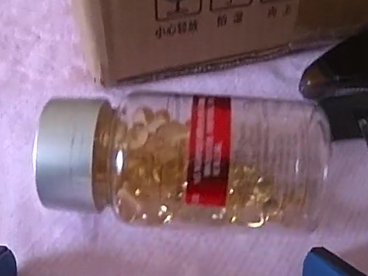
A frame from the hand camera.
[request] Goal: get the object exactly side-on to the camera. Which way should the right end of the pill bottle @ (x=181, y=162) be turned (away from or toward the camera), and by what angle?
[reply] 0°.
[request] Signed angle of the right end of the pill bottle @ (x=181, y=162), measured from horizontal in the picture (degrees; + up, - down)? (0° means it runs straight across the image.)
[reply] -2
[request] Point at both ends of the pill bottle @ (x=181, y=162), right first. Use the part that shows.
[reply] (x=329, y=168) and (x=33, y=156)
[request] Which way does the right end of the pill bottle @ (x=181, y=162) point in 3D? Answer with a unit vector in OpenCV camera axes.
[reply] [1.00, 0.04, 0.00]
